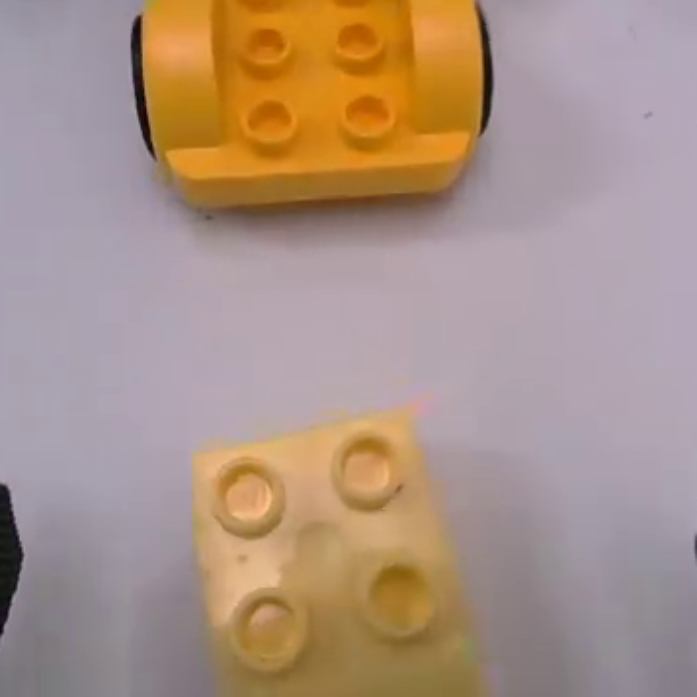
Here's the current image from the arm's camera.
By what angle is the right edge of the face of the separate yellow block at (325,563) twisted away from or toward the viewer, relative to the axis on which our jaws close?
5 degrees away
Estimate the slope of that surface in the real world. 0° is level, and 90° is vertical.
4 degrees
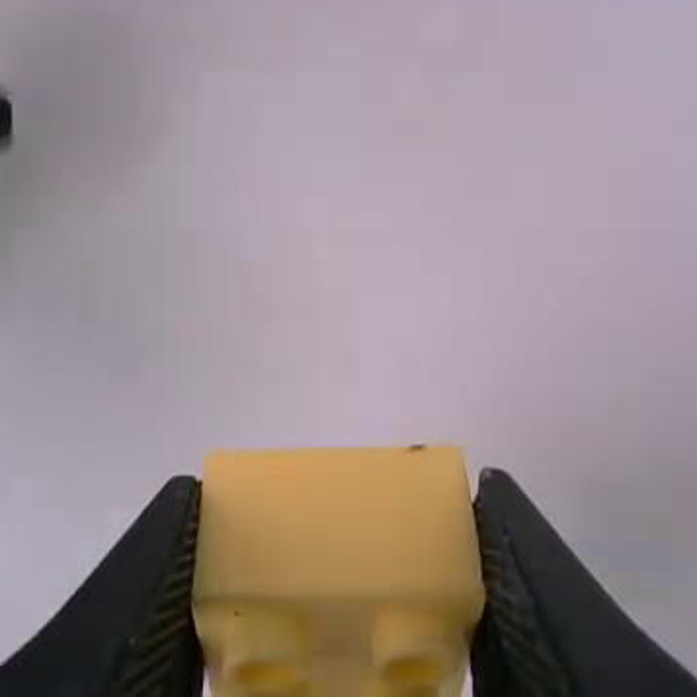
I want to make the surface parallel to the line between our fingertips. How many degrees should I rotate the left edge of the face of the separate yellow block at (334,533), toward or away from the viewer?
turn it 2 degrees toward the viewer
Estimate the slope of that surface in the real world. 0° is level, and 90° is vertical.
39 degrees
